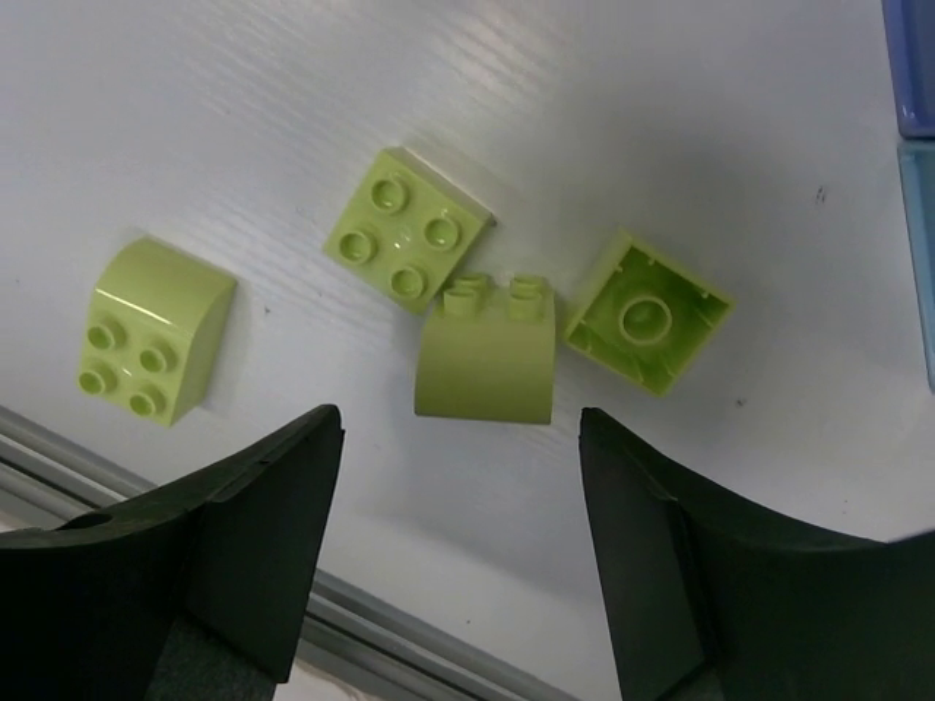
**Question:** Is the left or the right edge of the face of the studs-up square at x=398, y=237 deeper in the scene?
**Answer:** Left

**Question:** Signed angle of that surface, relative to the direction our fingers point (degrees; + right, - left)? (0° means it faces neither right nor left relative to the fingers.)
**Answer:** -6

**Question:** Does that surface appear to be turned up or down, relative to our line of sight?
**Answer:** Down

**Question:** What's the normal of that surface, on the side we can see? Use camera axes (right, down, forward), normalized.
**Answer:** x=-0.12, y=0.37, z=-0.92

